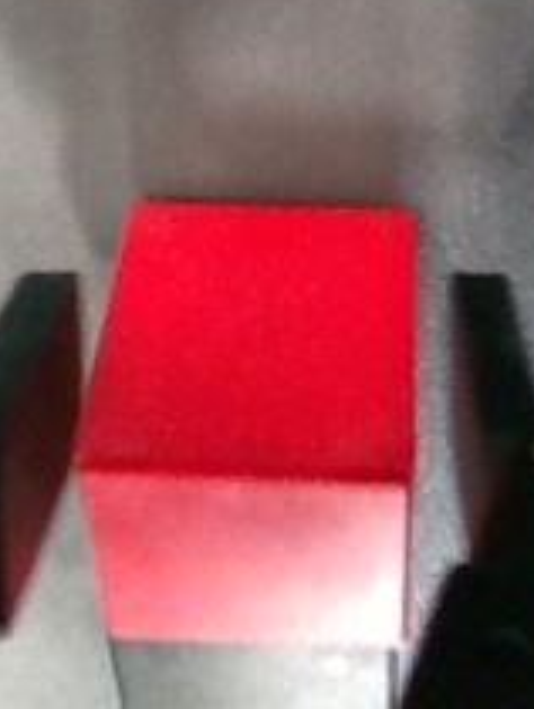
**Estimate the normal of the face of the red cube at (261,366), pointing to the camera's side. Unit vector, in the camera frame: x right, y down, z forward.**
(-0.02, -0.60, -0.80)

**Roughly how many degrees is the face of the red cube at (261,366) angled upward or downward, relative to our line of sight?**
36 degrees up

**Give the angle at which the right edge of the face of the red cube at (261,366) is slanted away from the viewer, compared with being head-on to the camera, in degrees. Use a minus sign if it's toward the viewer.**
-1

